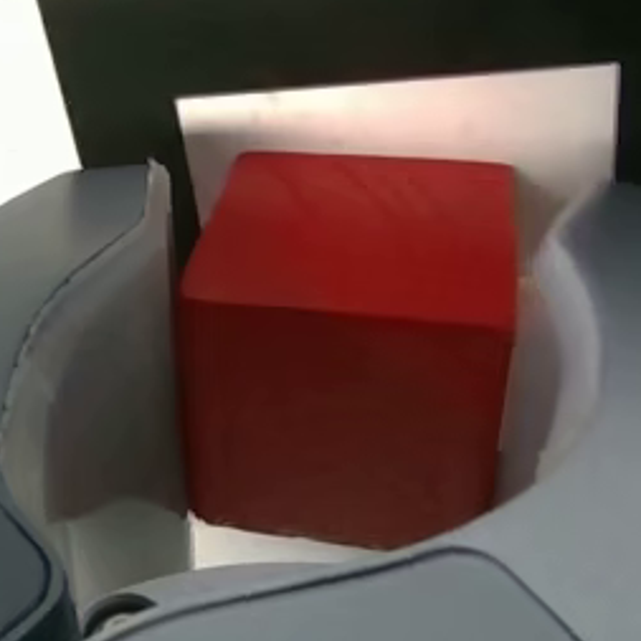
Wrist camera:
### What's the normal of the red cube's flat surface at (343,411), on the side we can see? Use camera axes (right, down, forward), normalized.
x=-0.13, y=0.48, z=-0.87

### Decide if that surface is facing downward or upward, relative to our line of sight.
Downward

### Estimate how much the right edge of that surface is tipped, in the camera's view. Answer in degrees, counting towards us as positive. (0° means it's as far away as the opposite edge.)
8

